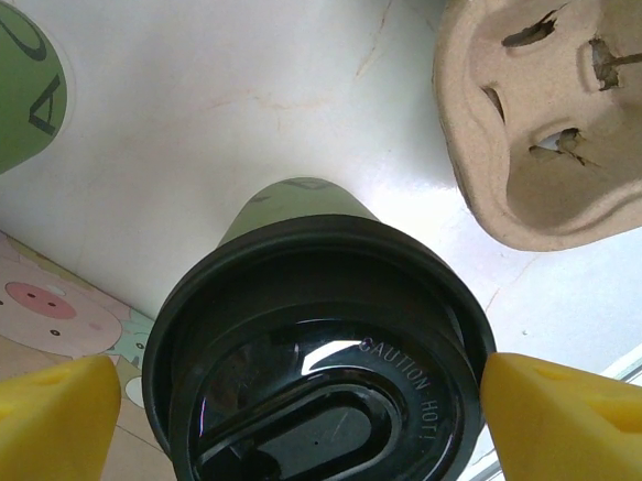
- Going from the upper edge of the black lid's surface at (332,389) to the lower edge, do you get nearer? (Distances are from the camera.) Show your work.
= Normal (right, down, forward): [0.10, 0.34, -0.93]
Result: No.
